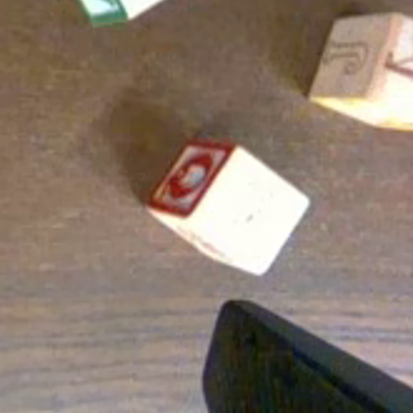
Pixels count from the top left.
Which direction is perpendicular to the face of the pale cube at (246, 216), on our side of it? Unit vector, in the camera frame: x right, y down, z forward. [0.48, 0.13, -0.87]
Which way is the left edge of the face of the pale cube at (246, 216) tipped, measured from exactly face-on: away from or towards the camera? towards the camera
